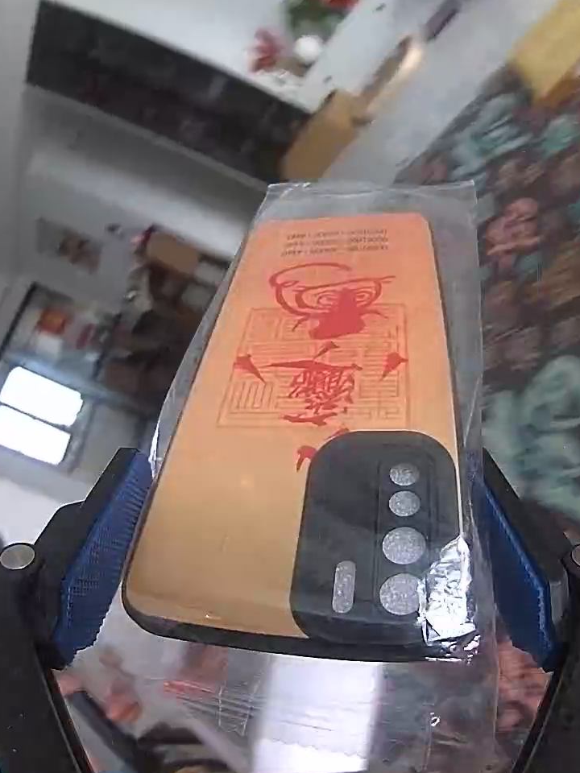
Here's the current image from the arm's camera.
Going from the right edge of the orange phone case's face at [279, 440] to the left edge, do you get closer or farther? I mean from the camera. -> farther
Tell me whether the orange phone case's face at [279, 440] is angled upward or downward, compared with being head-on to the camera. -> up
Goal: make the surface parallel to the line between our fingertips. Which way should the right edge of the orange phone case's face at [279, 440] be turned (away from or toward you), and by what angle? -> turn it away from me by 8 degrees
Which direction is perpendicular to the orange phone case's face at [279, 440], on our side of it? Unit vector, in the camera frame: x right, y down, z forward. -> [-0.14, -0.61, -0.78]
